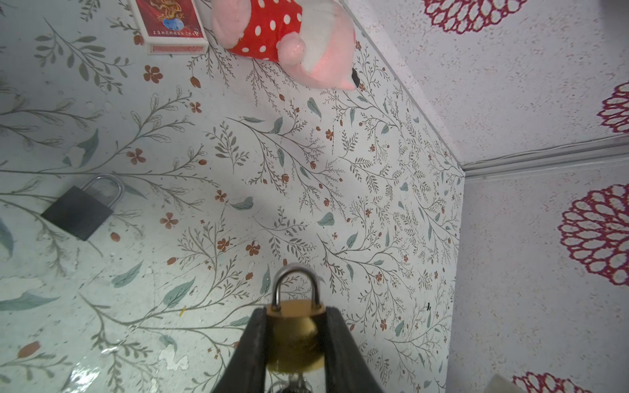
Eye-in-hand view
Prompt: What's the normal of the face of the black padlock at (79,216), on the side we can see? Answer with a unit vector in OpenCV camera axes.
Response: [0.66, -0.11, -0.75]

